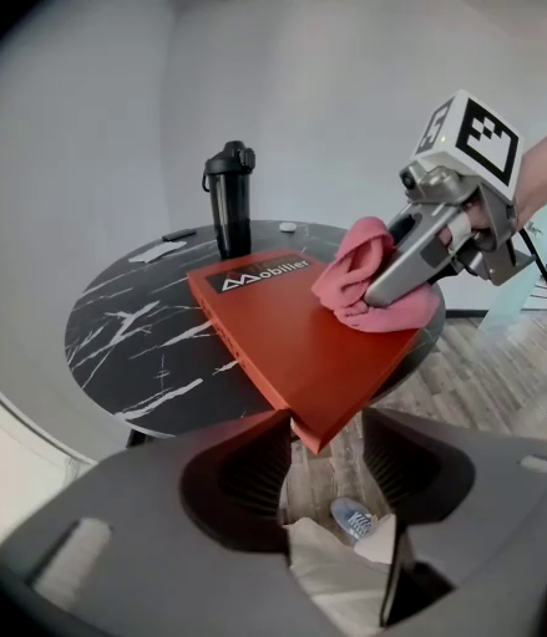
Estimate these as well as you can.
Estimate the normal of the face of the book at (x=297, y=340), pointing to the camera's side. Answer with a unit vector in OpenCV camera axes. [-0.06, -0.77, -0.63]
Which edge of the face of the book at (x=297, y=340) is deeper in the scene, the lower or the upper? the upper edge
